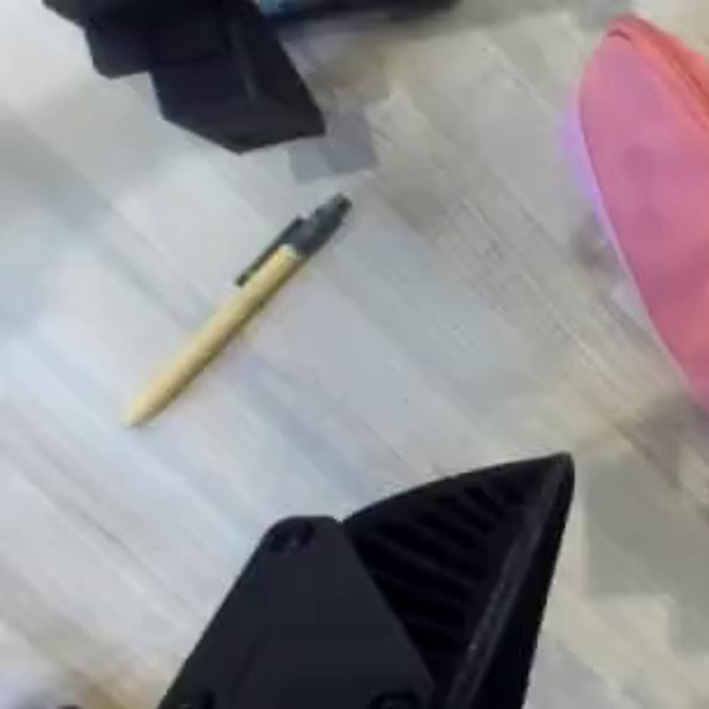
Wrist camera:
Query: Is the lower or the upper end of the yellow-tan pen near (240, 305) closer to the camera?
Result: upper
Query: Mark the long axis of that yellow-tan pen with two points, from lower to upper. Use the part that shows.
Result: (130, 426) and (342, 195)
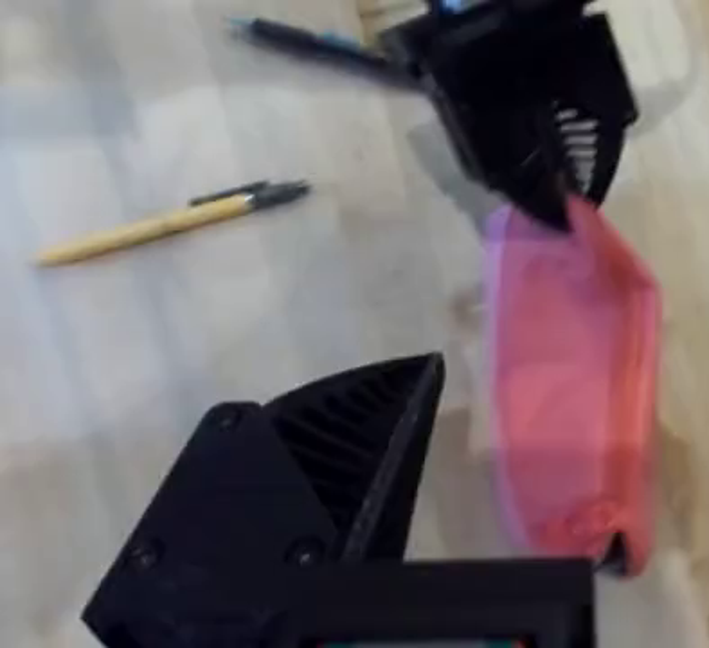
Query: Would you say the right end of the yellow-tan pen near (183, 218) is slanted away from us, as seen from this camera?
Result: no
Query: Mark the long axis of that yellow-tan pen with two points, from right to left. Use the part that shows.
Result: (306, 181) and (38, 262)
